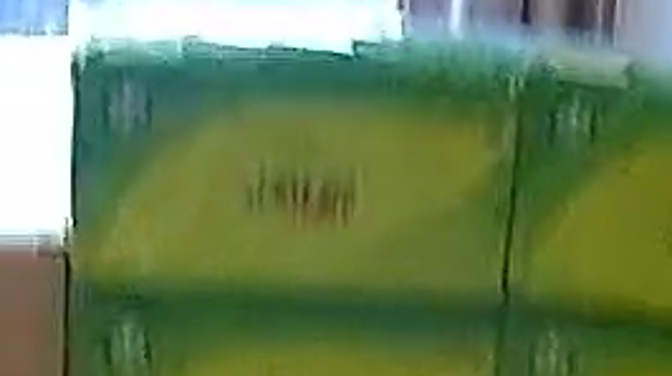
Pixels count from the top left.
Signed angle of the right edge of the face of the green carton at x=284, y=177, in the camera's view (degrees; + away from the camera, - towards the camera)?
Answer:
8
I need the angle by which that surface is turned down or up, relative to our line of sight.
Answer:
down by 7°
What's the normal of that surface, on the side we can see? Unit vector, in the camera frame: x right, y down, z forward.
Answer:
x=0.16, y=0.13, z=-0.98
